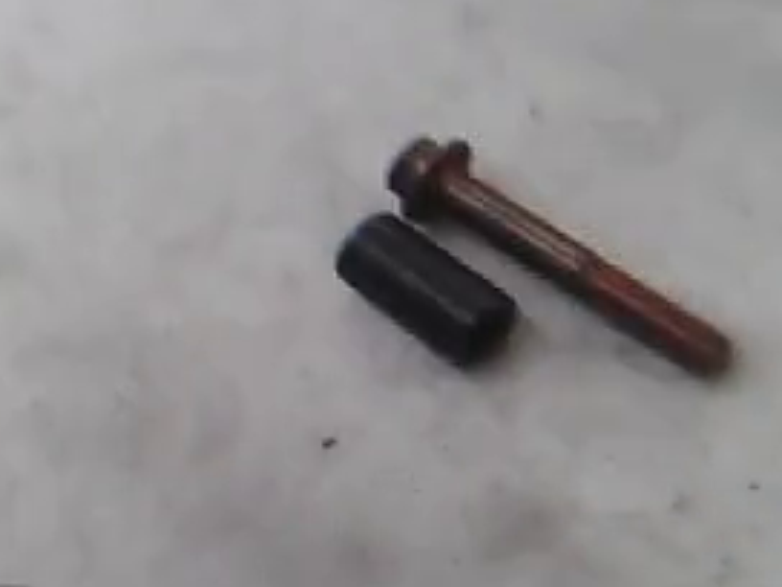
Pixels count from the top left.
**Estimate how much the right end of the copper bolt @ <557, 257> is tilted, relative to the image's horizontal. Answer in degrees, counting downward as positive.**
33

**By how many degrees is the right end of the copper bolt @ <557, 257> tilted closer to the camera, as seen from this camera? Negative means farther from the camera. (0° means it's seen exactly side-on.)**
25

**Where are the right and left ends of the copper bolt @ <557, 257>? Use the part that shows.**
<727, 368> and <400, 155>

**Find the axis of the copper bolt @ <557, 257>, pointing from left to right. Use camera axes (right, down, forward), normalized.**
(0.69, 0.55, -0.47)

